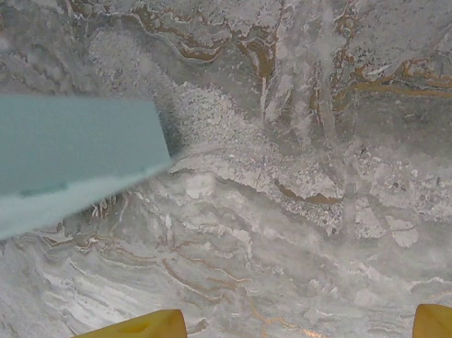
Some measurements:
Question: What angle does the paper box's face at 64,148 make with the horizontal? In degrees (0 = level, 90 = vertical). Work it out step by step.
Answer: Normal (right, down, forward): (0.83, -0.10, -0.55)
Up: (-0.63, 0.00, -0.78)
Result: 84°

